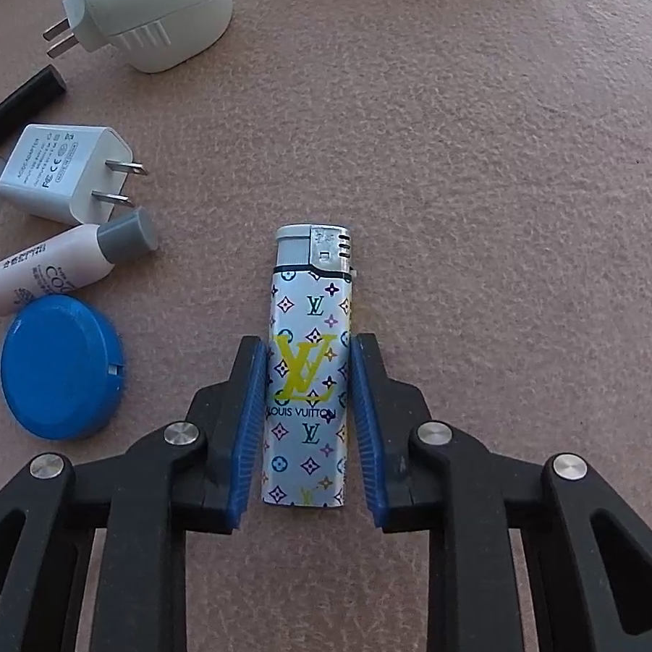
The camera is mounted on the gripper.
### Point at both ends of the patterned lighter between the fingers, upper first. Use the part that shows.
[313, 224] and [304, 508]

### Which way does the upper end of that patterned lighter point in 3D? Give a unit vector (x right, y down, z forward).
(0.03, -0.99, 0.11)

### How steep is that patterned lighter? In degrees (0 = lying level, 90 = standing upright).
4°

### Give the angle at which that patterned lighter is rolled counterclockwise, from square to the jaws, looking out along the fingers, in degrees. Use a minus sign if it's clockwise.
-2

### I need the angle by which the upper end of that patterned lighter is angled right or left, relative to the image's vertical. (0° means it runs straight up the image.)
2° right

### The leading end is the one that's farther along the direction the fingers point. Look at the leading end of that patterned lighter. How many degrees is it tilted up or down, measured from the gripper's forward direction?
57° up

